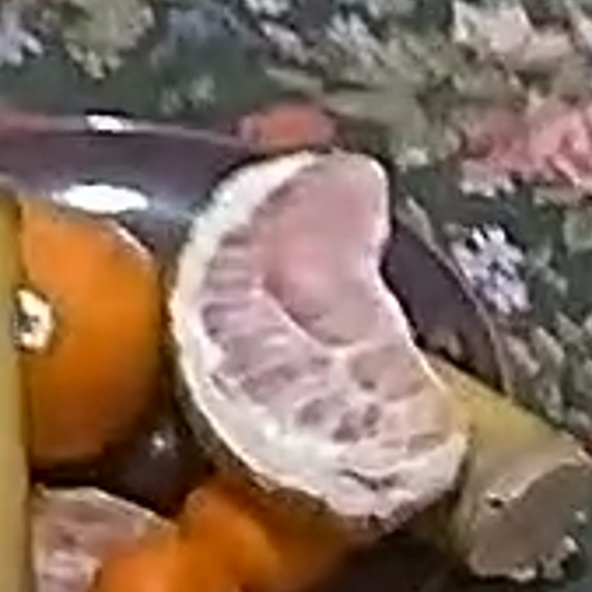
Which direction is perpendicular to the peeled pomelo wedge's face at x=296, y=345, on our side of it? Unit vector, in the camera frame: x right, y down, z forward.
x=-0.04, y=-0.69, z=-0.72
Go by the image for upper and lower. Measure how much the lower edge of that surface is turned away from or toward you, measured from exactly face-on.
Toward by 42°
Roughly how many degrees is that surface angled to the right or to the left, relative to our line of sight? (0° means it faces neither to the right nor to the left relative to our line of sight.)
Left by 3°
